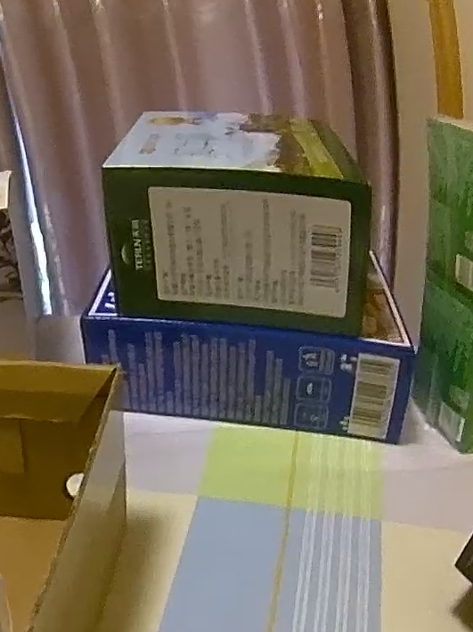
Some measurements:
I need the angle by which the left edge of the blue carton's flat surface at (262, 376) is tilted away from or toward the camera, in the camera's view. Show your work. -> Normal (right, down, forward): (-0.03, 0.41, -0.91)
Result: 1° away from the camera
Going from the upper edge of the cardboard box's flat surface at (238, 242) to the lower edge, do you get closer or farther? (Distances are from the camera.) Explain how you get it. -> Normal (right, down, forward): (-0.03, 0.43, -0.90)
Result: farther
